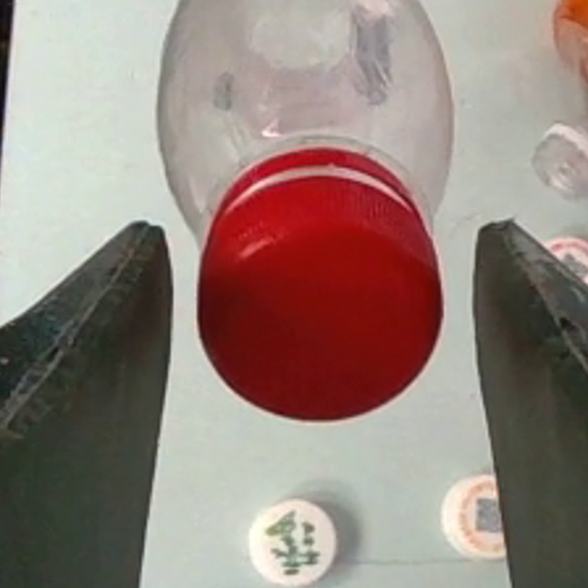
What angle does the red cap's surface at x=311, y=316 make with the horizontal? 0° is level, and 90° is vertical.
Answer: 43 deg
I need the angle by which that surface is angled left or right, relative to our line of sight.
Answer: 3 deg right
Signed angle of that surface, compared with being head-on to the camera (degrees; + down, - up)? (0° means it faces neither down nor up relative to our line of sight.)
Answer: 32
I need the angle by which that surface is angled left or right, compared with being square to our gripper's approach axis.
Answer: 4 deg right
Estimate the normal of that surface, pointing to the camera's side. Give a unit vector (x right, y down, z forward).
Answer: [0.02, 0.51, -0.86]
